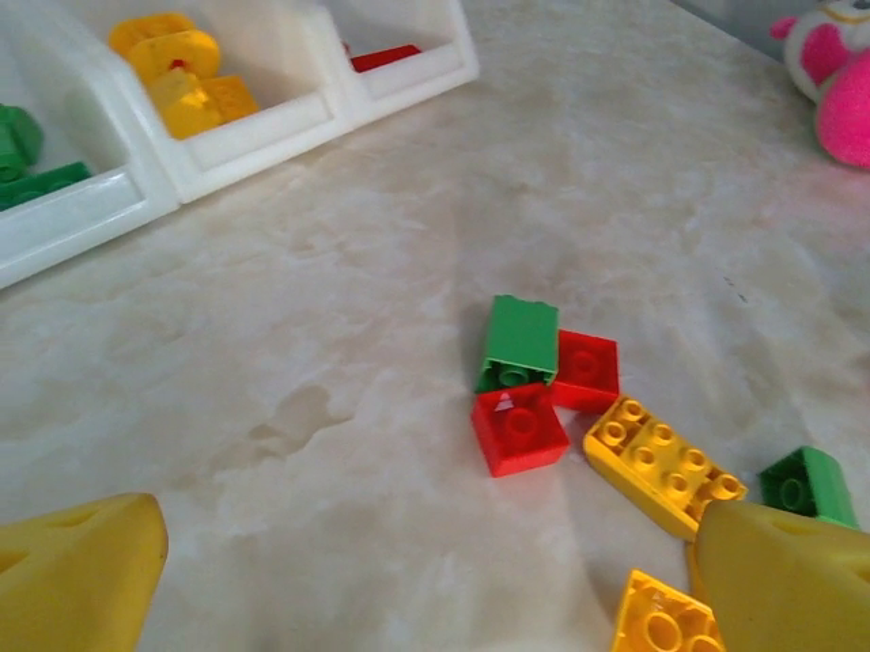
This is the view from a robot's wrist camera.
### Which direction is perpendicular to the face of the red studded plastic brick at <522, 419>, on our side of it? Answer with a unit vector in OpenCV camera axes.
[0.13, -0.52, -0.85]

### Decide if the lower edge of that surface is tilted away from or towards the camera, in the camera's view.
Towards the camera.

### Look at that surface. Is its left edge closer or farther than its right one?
Closer.

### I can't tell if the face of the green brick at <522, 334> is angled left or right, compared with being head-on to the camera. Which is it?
Right.

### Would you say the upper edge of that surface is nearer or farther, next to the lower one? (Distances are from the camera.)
Farther.

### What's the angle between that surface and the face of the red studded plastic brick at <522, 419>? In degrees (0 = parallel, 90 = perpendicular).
7 degrees.

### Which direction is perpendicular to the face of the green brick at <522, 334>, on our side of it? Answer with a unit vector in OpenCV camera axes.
[0.11, -0.61, -0.78]

